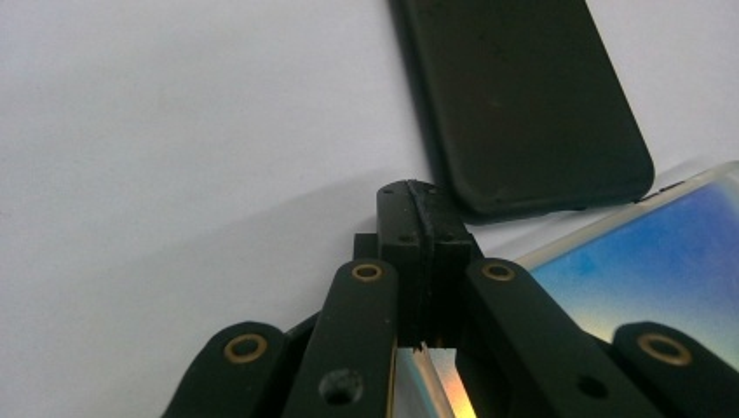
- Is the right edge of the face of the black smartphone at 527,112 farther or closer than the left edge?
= farther
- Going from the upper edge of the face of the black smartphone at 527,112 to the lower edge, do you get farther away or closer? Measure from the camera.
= closer
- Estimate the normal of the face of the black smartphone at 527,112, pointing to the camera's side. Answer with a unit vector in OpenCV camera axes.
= [0.18, -0.29, -0.94]
